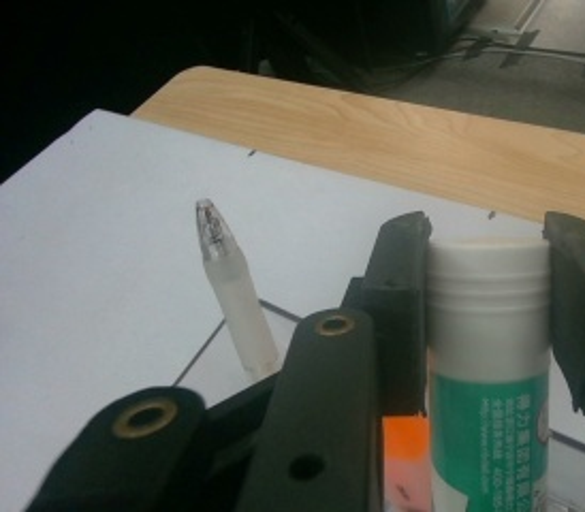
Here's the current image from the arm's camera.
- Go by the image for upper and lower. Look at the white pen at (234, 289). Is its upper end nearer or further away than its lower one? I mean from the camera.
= nearer
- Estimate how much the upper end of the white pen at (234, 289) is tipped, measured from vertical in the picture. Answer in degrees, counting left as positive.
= 20
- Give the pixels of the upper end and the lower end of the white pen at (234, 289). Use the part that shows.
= (201, 199) and (266, 376)
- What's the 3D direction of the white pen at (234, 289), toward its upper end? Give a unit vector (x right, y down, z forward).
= [-0.24, -0.88, -0.42]
